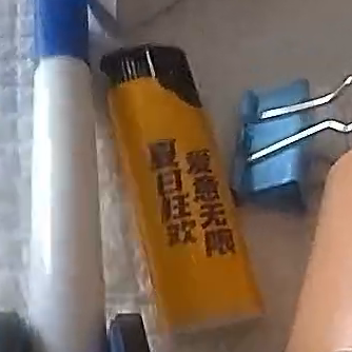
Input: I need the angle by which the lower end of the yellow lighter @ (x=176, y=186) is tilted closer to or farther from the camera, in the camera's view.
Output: 28 deg closer
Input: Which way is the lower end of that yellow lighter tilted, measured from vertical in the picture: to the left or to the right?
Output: Right
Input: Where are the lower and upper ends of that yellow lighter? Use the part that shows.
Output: (x=212, y=330) and (x=137, y=43)
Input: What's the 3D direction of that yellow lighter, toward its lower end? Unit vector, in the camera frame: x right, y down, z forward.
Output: x=0.23, y=0.86, z=-0.46
